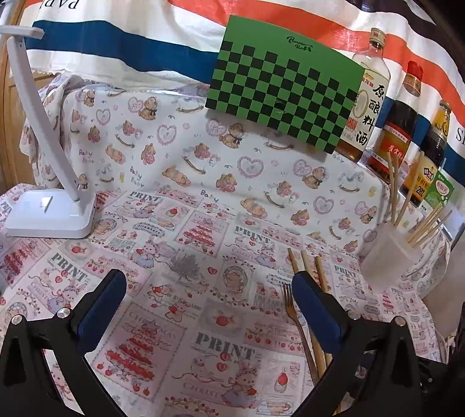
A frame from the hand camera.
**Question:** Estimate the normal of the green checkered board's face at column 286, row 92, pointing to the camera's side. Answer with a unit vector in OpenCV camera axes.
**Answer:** (-0.15, 0.56, -0.81)

